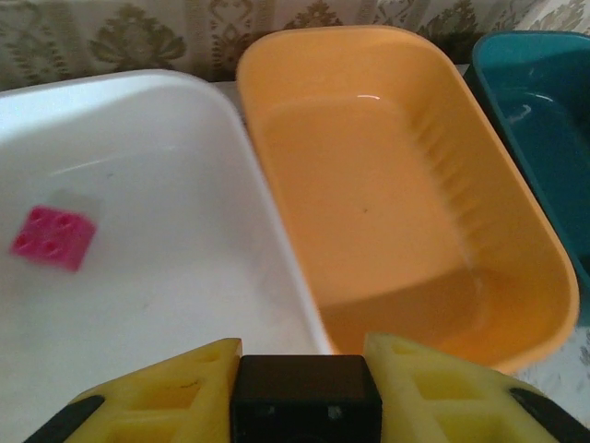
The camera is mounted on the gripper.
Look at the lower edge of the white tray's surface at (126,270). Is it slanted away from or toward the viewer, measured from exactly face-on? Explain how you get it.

Normal (right, down, forward): [0.15, -0.40, -0.91]
Result: toward

